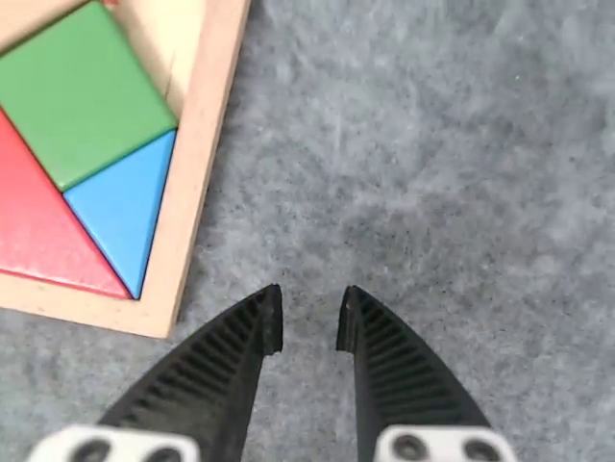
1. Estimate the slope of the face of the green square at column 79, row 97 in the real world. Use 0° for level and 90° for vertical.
0°.
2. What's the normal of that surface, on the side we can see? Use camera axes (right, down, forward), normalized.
x=0.08, y=0.16, z=-0.98
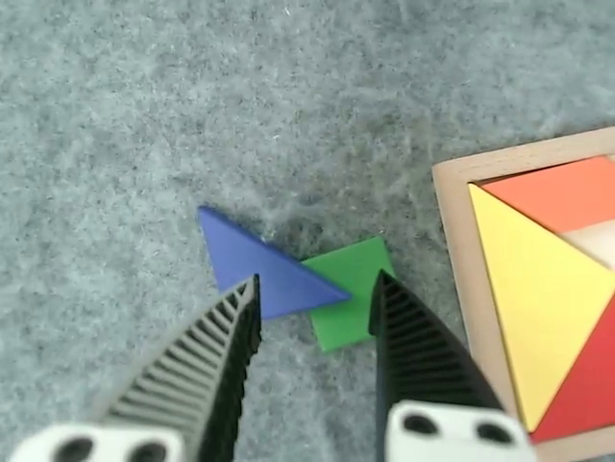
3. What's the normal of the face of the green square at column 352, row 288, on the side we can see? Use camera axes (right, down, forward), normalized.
x=-0.07, y=-0.08, z=-0.99
